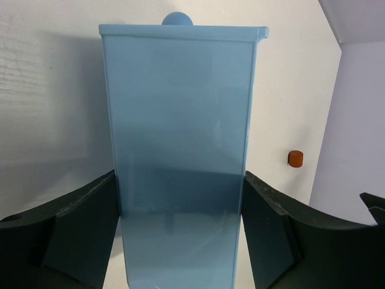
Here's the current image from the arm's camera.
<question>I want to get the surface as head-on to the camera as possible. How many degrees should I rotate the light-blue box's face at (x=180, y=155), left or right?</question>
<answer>turn it 3 degrees right</answer>
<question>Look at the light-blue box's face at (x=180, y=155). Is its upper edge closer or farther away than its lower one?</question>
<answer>closer</answer>
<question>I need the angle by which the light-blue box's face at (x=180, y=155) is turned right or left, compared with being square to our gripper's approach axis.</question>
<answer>0 degrees</answer>
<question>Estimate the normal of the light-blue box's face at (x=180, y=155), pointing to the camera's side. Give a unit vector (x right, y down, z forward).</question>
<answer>x=0.00, y=0.34, z=-0.94</answer>
